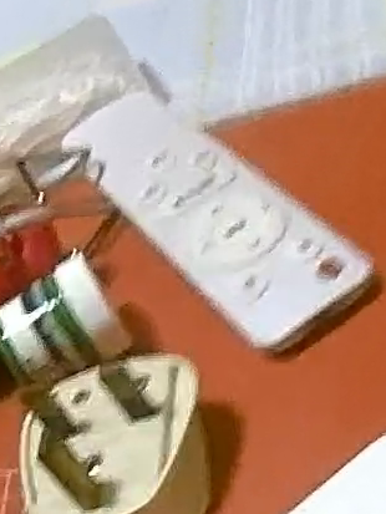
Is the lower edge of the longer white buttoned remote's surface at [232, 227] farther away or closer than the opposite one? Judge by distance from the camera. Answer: closer
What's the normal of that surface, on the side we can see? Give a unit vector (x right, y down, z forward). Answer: [-0.36, -0.65, -0.66]
